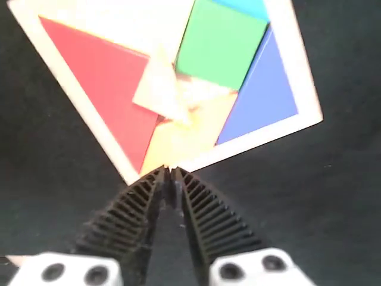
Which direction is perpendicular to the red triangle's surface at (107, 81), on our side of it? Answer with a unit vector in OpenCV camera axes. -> [0.02, 0.44, -0.90]
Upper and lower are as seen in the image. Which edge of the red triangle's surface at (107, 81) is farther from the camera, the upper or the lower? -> The lower edge
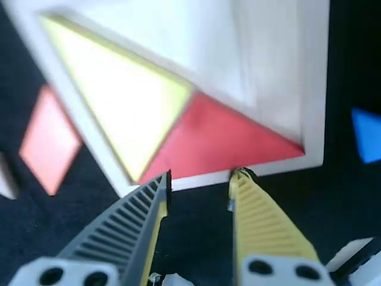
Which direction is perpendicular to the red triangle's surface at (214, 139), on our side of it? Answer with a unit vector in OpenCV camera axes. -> [-0.02, 0.57, -0.82]
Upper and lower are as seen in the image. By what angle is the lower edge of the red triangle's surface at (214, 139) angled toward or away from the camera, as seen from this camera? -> 34° away from the camera
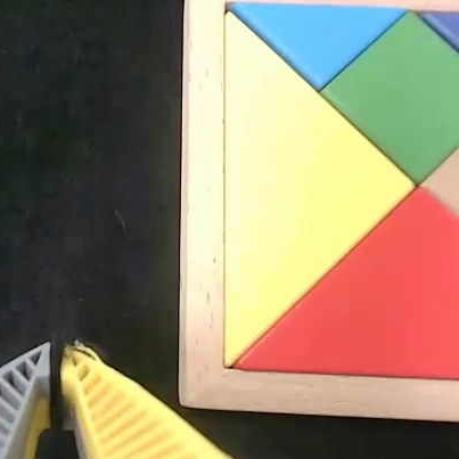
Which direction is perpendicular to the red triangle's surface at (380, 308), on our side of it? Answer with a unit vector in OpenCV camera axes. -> [0.23, -0.17, -0.96]
